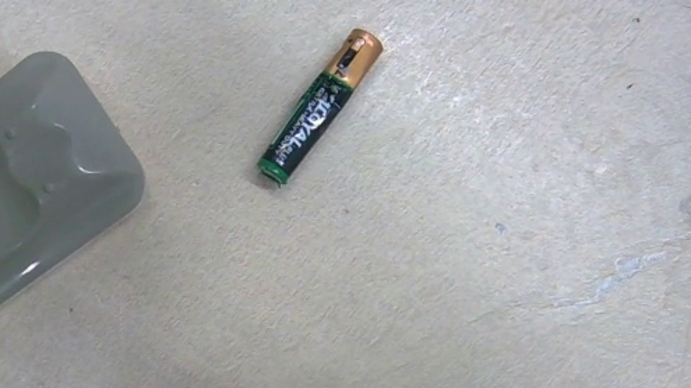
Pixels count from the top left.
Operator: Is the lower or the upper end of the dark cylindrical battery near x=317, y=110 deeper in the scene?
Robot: The upper end
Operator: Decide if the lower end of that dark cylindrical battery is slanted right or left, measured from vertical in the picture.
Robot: Left
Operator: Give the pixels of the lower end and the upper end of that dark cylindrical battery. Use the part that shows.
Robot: x=268, y=177 and x=371, y=35
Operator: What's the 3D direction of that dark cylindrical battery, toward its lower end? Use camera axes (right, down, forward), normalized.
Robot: x=-0.57, y=0.80, z=-0.20
